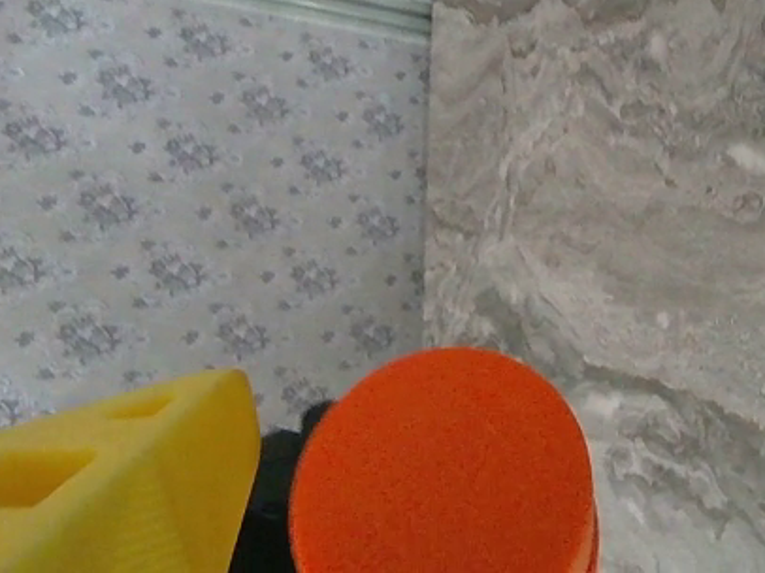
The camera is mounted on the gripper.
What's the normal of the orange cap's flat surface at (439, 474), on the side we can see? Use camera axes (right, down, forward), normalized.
x=-0.16, y=-0.49, z=-0.86
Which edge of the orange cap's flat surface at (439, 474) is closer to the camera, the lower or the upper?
the lower edge
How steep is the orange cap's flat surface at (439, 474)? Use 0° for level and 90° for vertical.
62 degrees
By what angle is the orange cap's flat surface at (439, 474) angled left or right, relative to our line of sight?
6 degrees left
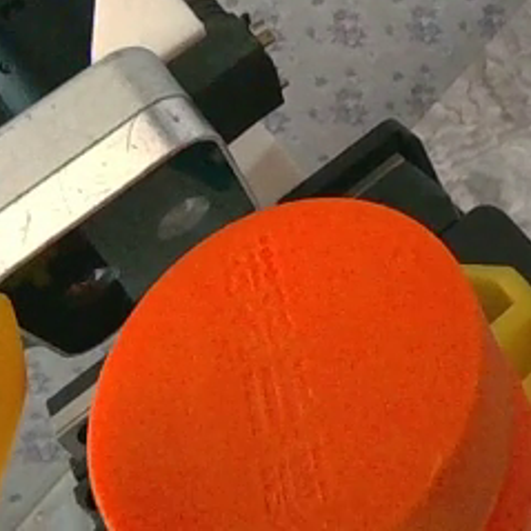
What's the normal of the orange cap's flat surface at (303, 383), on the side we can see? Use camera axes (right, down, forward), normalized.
x=-0.35, y=-0.50, z=-0.79
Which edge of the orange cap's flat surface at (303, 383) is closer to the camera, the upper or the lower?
the lower edge
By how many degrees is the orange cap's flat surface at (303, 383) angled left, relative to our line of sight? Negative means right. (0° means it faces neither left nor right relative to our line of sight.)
20
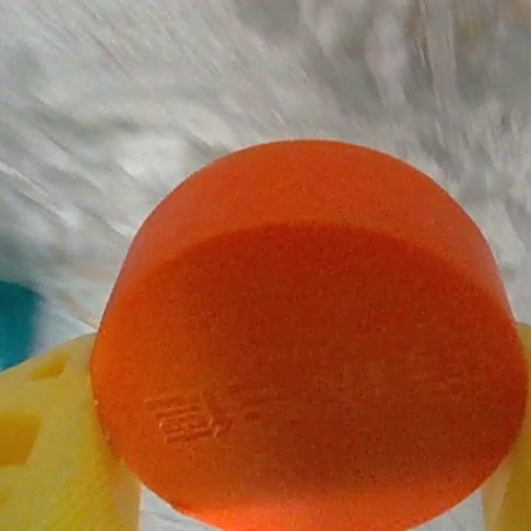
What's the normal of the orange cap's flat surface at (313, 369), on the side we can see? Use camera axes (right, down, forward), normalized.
x=-0.03, y=0.55, z=-0.83
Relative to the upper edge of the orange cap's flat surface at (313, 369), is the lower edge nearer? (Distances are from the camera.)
no
